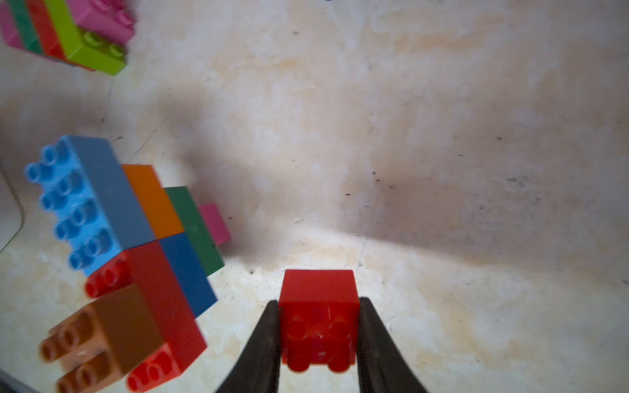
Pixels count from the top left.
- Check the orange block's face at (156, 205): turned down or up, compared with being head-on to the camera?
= Up.
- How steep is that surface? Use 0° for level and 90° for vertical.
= 78 degrees.
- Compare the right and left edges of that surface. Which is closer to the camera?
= Left.
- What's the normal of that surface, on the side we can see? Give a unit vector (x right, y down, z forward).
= [0.78, -0.45, -0.43]
